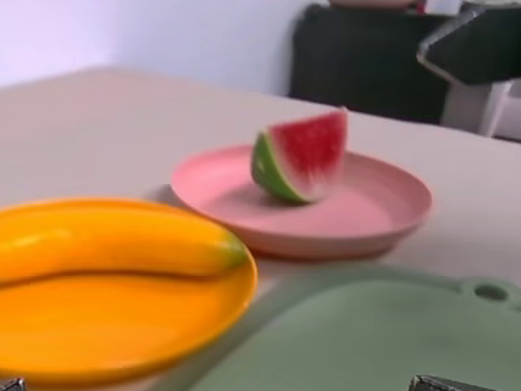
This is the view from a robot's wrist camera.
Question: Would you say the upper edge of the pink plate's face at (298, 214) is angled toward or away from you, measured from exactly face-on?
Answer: Away.

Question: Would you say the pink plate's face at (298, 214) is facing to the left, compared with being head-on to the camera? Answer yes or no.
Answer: No.

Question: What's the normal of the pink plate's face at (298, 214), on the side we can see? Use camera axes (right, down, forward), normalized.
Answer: [0.11, -0.92, -0.37]

